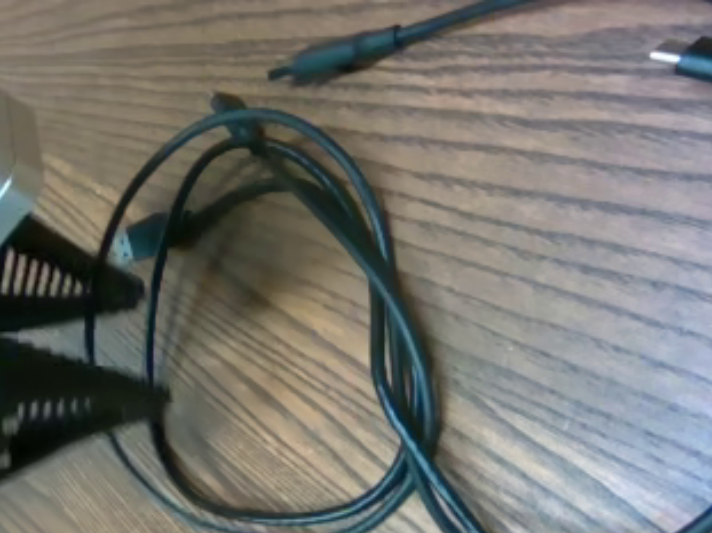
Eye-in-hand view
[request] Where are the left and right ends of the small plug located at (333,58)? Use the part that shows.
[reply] (269,78) and (400,37)
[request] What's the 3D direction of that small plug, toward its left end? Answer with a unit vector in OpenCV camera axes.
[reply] (-0.82, 0.02, 0.57)
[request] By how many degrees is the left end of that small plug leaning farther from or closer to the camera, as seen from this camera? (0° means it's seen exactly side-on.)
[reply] 35° farther from the camera
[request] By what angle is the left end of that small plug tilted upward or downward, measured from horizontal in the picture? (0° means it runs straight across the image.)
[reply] 17° downward
